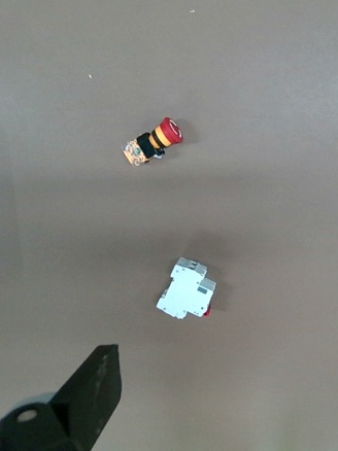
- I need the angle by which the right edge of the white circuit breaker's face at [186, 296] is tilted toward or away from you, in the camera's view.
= Toward me by 9°
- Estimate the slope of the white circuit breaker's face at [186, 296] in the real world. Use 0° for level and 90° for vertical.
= 3°
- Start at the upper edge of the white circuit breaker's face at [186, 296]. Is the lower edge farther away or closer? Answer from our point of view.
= Farther away
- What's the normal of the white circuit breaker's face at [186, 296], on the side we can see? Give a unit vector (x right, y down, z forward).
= x=-0.20, y=0.22, z=-0.96
